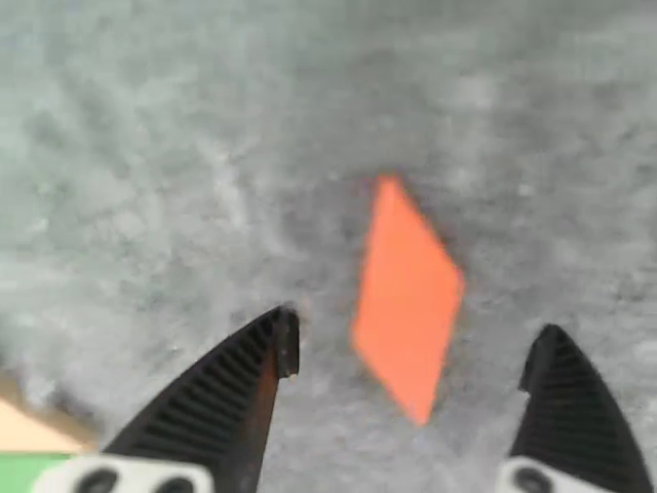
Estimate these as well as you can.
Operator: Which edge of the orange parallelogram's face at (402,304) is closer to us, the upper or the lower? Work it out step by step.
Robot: Normal (right, down, forward): [-0.06, 0.37, -0.93]
Result: the upper edge
